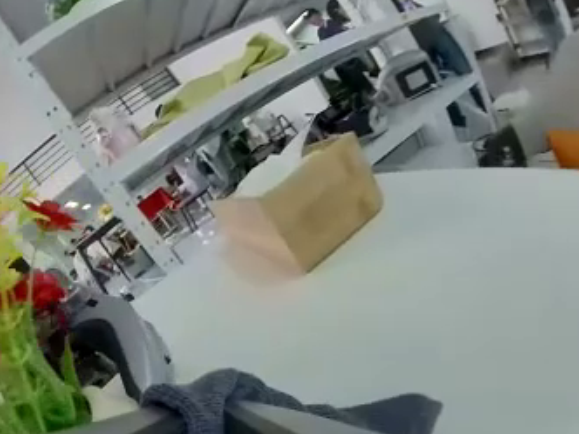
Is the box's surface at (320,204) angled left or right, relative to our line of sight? right
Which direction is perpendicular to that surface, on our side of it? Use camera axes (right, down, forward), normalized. x=0.46, y=0.01, z=-0.89
